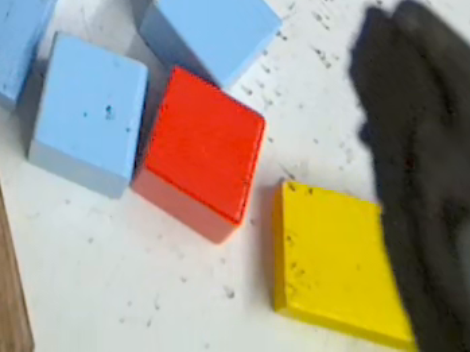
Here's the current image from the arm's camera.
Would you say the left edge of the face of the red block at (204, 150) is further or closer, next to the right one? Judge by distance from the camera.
closer
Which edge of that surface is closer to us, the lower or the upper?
lower
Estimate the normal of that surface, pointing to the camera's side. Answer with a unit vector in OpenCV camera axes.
x=0.21, y=-0.13, z=-0.97
